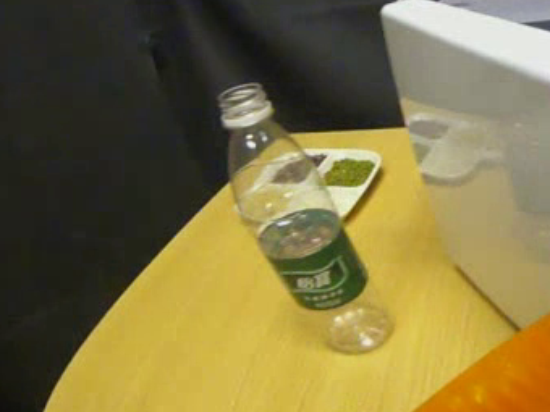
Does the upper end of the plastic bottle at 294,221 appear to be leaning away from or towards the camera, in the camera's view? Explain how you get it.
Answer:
Ends: upper 238,85; lower 370,350
Axis, lower to upper (right, down, forward): [-0.37, -0.87, -0.33]
Result: Towards the camera.
